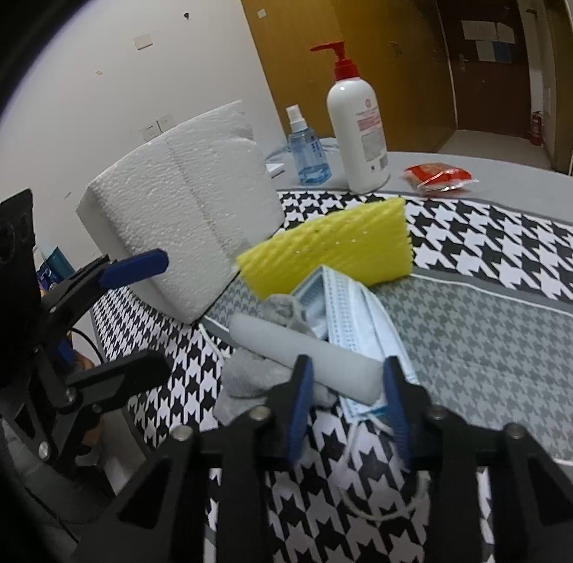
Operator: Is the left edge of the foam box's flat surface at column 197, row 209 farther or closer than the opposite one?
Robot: Closer.
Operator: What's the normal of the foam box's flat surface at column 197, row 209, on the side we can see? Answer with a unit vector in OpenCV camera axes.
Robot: x=0.77, y=0.13, z=-0.62
